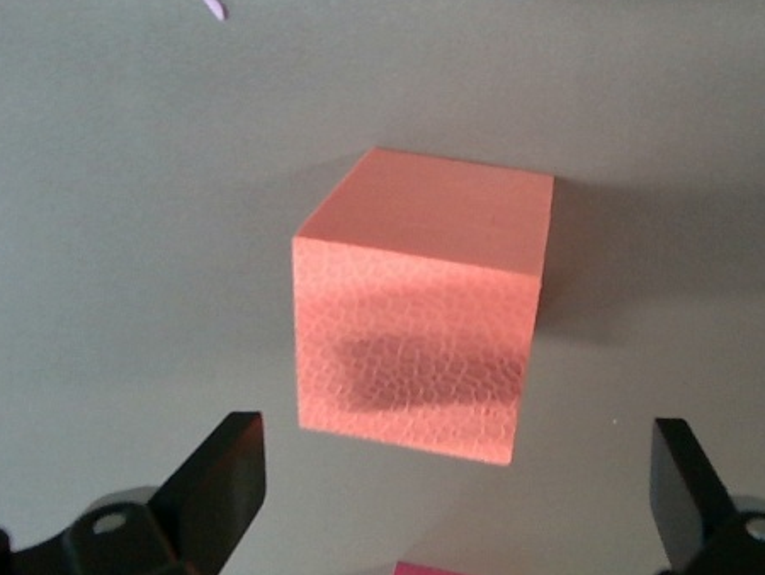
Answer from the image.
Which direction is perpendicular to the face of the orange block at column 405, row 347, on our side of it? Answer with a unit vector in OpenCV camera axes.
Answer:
x=-0.28, y=0.50, z=-0.82
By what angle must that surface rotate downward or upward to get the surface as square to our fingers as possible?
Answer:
Turn it 18 degrees upward.
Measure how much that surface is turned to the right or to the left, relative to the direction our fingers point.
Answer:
8 degrees to the left.
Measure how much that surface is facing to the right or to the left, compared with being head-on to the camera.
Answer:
17 degrees to the left.
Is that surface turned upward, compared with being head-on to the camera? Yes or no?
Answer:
No.
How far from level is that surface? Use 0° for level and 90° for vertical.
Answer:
1 degree.
